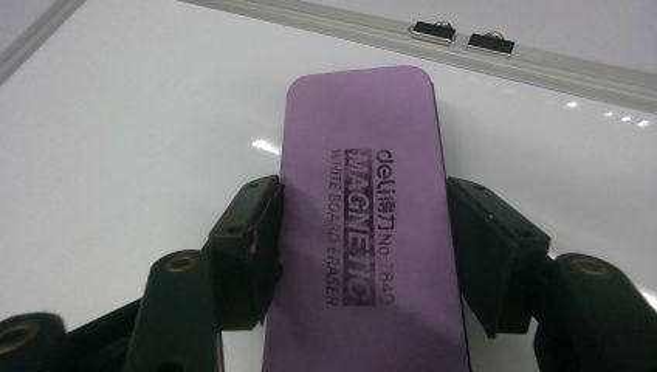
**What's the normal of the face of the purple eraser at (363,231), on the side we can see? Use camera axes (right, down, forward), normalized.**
[-0.15, -0.34, -0.93]

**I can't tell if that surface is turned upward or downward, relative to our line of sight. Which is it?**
Up

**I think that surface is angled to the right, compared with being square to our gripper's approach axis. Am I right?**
No

